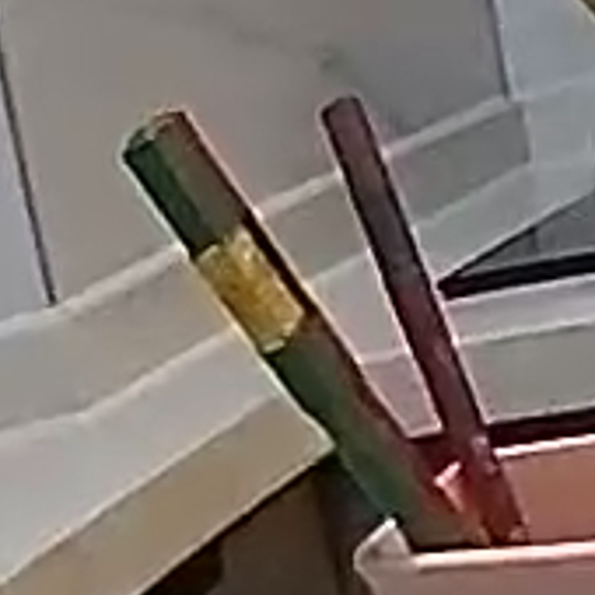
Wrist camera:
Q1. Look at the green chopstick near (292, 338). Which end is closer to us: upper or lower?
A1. Upper.

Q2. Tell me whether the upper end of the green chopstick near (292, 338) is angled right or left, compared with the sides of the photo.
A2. Left.

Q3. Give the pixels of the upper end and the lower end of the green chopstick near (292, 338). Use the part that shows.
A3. (145, 121) and (445, 553)

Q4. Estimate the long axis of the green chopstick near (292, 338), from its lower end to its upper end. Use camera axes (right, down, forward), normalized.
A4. (-0.57, -0.79, -0.24)

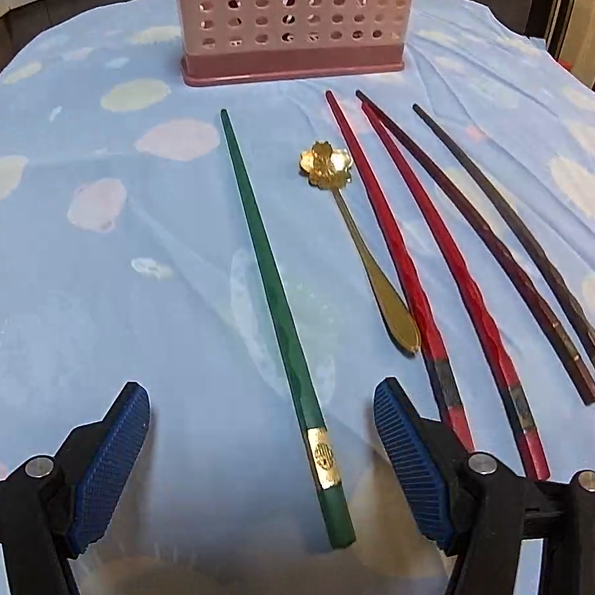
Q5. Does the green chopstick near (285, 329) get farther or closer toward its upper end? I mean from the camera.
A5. Farther.

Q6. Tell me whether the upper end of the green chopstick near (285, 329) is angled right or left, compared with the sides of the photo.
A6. Left.

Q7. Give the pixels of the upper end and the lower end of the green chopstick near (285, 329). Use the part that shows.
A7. (222, 109) and (345, 548)

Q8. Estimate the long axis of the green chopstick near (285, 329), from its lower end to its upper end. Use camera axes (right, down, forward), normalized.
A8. (-0.26, -0.80, 0.54)

